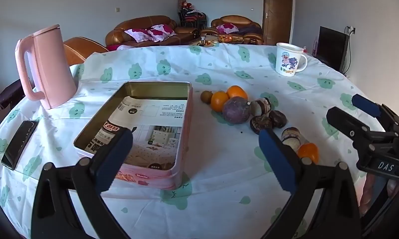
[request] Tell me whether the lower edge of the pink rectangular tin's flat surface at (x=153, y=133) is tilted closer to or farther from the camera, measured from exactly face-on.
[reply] Closer to the camera.
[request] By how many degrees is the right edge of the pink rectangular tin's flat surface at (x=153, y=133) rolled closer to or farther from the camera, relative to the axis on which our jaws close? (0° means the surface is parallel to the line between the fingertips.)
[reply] 1 degree closer to the camera.
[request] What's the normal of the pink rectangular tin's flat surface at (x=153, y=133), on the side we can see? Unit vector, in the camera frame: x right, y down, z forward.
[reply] [0.01, -0.75, -0.66]
